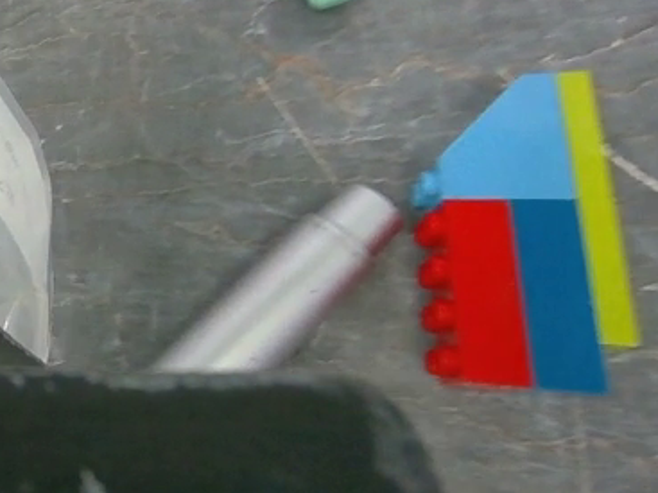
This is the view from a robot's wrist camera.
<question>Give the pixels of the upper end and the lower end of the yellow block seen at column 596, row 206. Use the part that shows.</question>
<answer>column 575, row 72 and column 618, row 346</answer>
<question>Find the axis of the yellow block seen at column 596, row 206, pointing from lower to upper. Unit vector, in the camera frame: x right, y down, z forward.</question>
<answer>(-0.01, -0.98, 0.21)</answer>
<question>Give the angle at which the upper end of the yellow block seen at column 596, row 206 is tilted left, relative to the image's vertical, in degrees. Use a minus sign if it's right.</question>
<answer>9</answer>
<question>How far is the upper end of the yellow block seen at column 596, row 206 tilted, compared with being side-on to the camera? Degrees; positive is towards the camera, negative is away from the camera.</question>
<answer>-14</answer>
